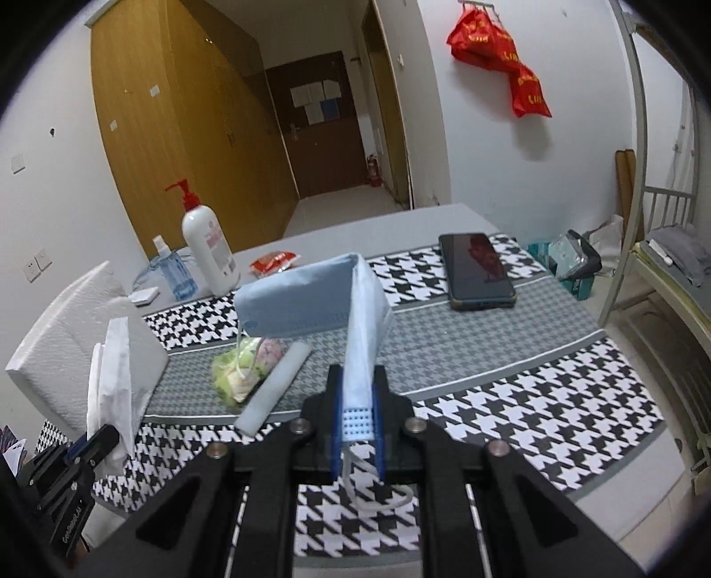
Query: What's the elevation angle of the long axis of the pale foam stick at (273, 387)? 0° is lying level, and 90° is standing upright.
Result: 1 deg
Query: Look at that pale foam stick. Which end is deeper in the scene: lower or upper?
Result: upper
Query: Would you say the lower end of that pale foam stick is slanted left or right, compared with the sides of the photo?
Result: left
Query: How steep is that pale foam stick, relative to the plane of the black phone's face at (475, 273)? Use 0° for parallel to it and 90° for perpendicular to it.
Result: 1 deg
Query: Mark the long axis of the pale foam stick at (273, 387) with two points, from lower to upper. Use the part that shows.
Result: (242, 432) and (305, 342)
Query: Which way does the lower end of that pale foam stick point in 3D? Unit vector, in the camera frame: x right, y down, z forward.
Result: (-0.42, 0.61, -0.68)
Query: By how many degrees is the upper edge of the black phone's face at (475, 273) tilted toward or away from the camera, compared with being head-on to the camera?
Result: 56 deg away
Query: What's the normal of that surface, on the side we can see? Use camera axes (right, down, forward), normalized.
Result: (-0.20, -0.80, -0.57)
